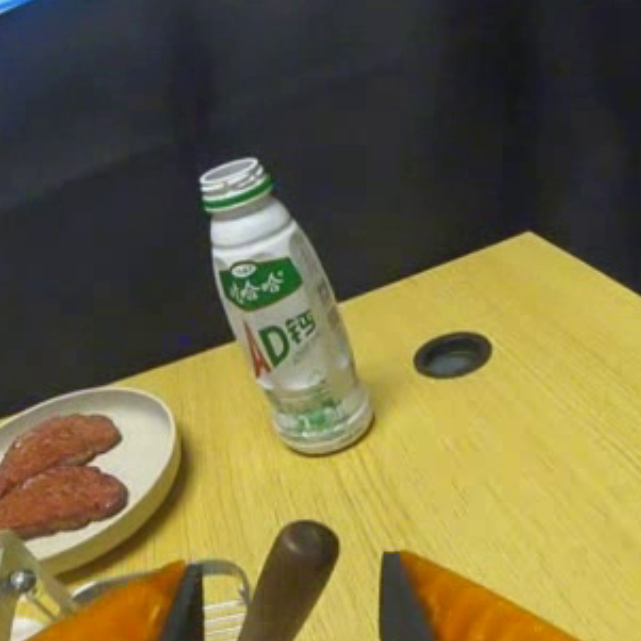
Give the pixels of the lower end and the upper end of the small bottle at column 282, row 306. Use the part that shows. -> column 334, row 450 and column 229, row 161
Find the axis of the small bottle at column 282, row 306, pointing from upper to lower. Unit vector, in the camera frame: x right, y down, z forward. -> x=0.27, y=0.89, z=0.36
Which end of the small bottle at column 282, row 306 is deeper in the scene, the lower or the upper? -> the lower end
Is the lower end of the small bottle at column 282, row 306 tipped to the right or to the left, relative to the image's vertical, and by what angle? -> 20 degrees to the right
